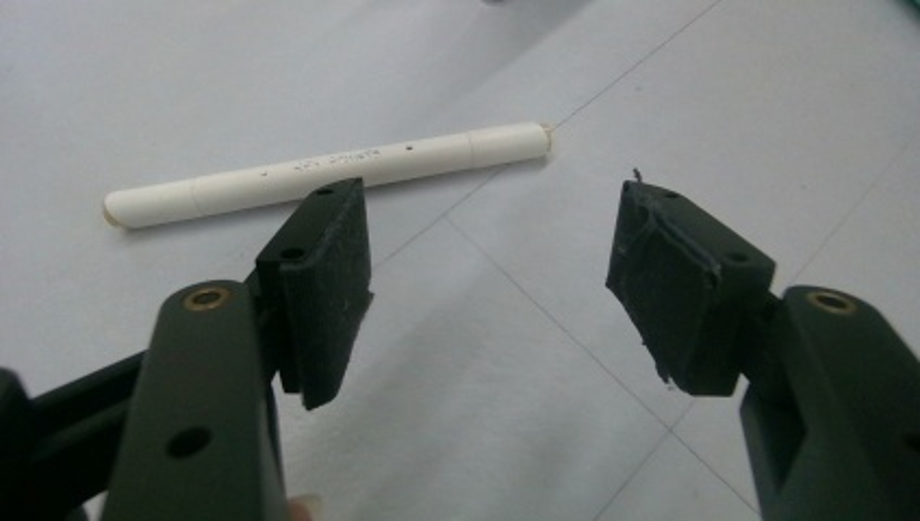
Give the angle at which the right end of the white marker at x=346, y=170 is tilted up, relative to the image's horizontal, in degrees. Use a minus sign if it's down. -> 10
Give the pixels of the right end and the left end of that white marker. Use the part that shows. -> x=550, y=136 and x=104, y=213
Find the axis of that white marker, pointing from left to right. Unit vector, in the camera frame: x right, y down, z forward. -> (0.98, -0.19, 0.08)
